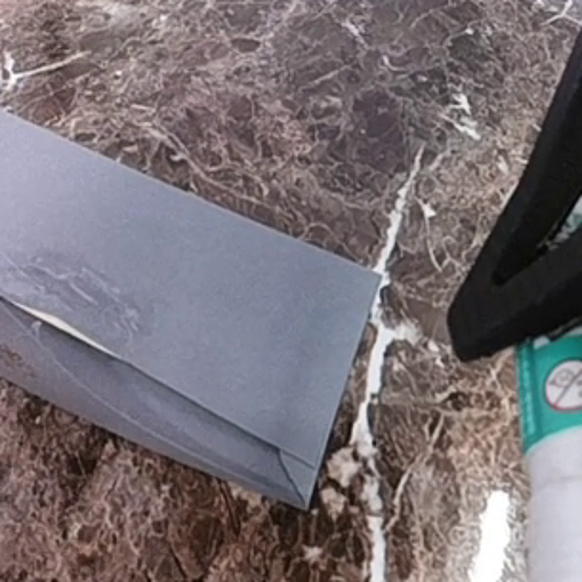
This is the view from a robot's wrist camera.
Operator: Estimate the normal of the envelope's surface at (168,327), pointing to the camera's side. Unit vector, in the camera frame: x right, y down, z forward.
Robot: (0.16, -0.61, -0.77)
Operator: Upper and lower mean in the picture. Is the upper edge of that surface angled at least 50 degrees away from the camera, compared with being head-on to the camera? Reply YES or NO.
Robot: NO
